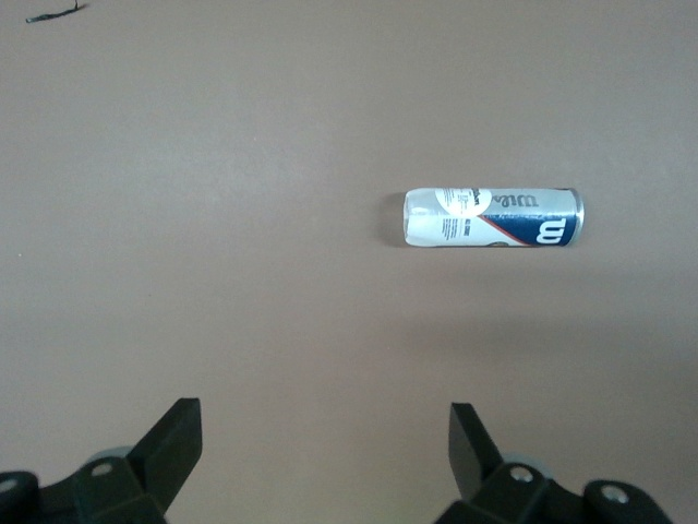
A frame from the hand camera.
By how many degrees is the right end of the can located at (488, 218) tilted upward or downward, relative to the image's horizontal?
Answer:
down by 1°
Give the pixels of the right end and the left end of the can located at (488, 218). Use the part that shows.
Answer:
(583, 219) and (403, 217)
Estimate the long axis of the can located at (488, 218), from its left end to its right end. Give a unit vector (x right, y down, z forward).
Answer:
[1.00, 0.01, -0.04]
